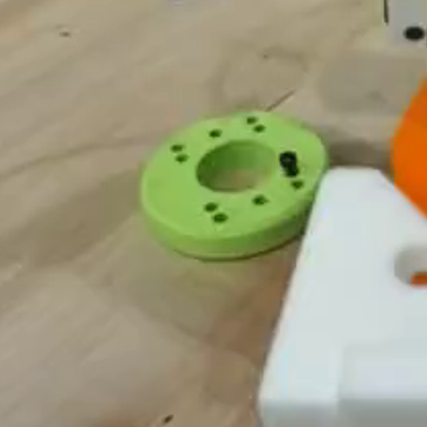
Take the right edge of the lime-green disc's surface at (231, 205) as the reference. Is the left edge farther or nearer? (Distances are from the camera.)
Farther.
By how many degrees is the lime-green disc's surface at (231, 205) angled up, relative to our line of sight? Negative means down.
43
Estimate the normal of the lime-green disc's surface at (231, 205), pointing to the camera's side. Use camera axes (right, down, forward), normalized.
x=-0.21, y=-0.67, z=-0.71
